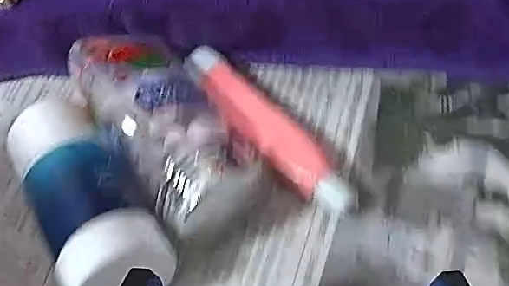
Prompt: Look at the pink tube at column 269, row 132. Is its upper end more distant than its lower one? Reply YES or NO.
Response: YES

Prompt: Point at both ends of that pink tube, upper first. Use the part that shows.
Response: column 191, row 52 and column 348, row 211

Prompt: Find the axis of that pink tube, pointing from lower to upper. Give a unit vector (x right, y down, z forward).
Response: [-0.59, -0.62, 0.52]

